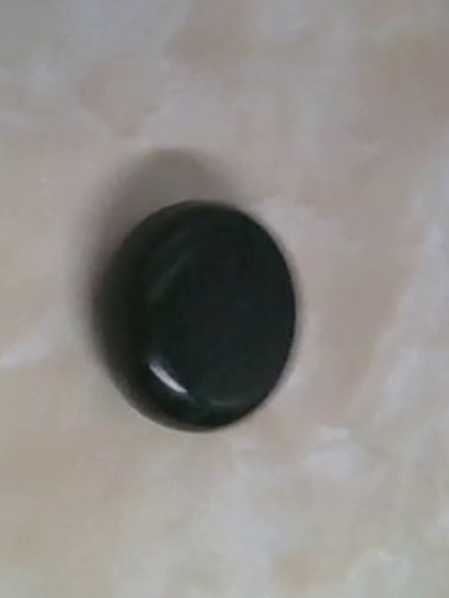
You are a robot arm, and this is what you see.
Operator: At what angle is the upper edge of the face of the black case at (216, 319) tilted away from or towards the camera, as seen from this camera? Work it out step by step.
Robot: Normal (right, down, forward): (0.64, 0.04, -0.77)
Result: 4 deg towards
